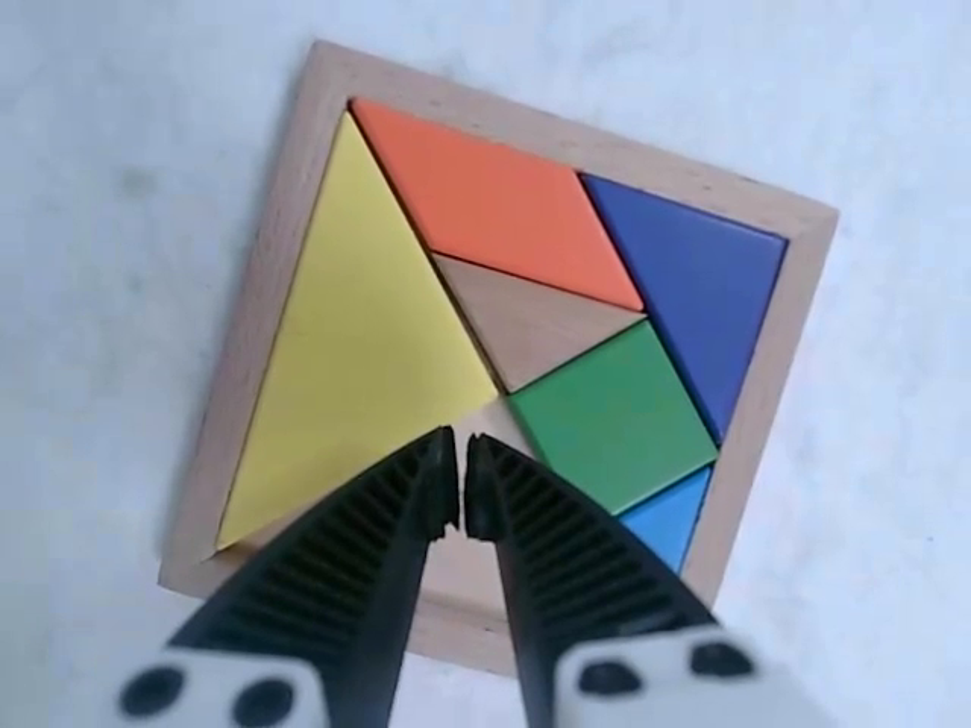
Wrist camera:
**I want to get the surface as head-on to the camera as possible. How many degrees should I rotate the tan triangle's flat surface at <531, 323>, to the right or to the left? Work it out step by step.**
Normal (right, down, forward): [0.04, 0.01, -1.00]
Result: Turn it to the left by 6°.

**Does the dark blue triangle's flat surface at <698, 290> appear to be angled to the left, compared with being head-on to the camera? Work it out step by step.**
Normal (right, down, forward): [0.07, 0.01, -1.00]
Result: No.

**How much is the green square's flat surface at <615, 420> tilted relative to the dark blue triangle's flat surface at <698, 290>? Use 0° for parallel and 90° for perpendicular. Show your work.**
Normal (right, down, forward): [0.05, 0.03, -1.00]
Other normal: [0.07, 0.01, -1.00]
Result: 2°.

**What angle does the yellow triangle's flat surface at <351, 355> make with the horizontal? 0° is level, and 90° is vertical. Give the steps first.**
Normal (right, down, forward): [0.02, 0.06, -1.00]
Up: [0.02, 0.03, -1.00]
Result: 2°.

